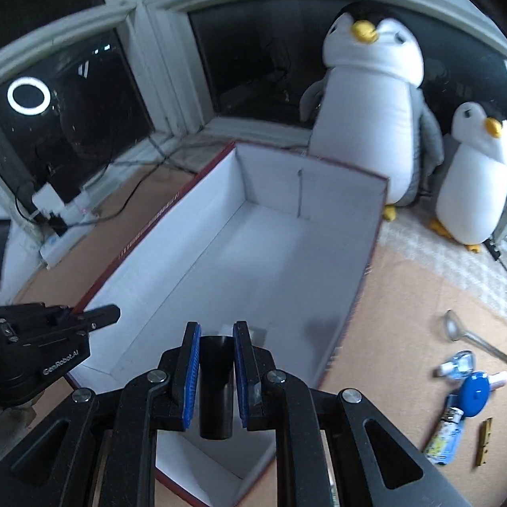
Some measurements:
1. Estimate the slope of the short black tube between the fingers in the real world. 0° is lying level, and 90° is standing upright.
21 degrees.
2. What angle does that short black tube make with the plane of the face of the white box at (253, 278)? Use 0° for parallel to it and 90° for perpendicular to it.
20 degrees.
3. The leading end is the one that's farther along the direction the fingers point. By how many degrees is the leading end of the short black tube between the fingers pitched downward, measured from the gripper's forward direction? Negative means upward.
-62
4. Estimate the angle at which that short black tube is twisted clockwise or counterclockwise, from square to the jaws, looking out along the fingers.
2 degrees CW.
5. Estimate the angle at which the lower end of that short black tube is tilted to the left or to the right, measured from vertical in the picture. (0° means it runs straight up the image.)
2 degrees left.
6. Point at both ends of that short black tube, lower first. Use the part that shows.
(215, 440) and (219, 335)
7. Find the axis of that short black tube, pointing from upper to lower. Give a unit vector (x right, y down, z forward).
[0.01, 0.96, -0.28]
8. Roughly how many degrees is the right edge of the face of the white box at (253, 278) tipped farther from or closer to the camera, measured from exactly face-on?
5 degrees closer.
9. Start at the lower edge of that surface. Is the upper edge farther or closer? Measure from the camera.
Farther.
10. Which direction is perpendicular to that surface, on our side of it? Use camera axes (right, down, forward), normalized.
[-0.08, -0.59, -0.80]
